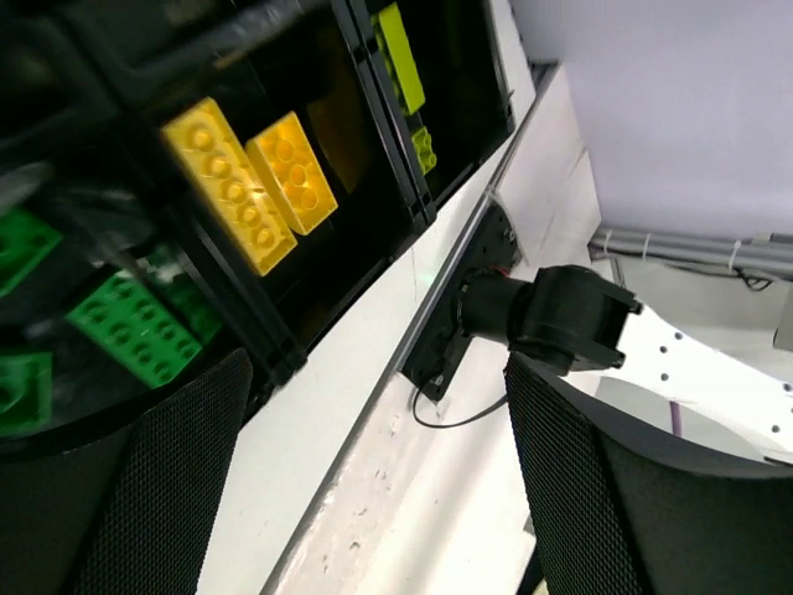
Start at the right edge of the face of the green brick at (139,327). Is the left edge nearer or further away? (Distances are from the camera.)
Nearer.

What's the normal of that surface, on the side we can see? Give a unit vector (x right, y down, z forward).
[0.74, 0.23, -0.63]

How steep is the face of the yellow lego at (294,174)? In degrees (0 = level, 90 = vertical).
8°.

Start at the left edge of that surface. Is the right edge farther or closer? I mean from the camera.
Farther.

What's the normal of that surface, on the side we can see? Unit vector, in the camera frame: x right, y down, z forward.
[0.66, 0.25, -0.71]

